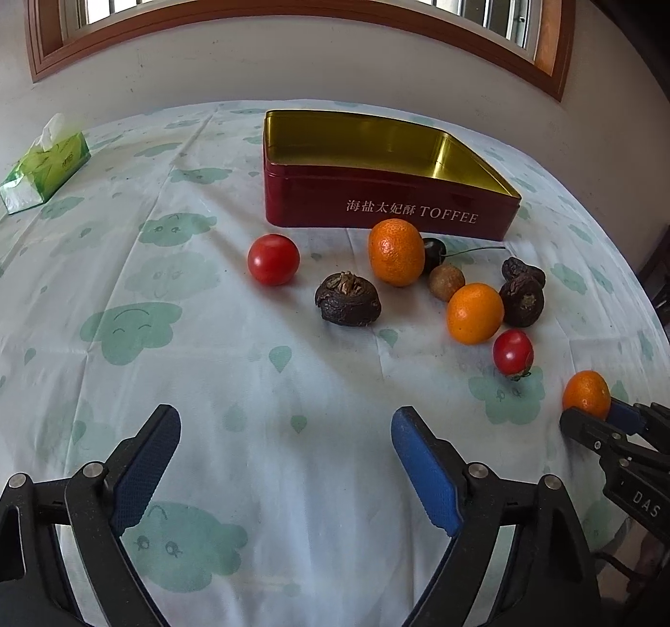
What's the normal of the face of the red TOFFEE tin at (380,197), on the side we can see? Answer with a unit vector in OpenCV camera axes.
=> x=0.14, y=0.78, z=-0.61
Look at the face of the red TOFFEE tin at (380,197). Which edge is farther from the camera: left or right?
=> right
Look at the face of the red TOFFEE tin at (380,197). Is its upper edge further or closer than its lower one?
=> closer
